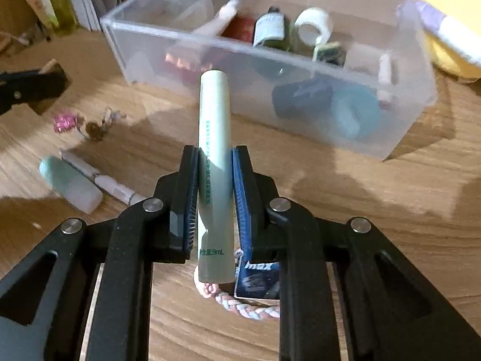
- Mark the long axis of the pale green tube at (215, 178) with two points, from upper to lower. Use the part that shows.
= (214, 70) and (215, 284)
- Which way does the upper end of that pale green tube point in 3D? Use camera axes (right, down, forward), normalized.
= [-0.04, -0.97, 0.24]
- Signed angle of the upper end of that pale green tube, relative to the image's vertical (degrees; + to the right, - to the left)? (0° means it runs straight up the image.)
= 0
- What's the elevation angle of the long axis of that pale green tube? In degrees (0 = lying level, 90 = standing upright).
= 12 degrees
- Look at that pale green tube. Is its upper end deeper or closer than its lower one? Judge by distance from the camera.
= Deeper
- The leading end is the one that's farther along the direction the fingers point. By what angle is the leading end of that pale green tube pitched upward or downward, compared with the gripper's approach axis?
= Upward by 41 degrees
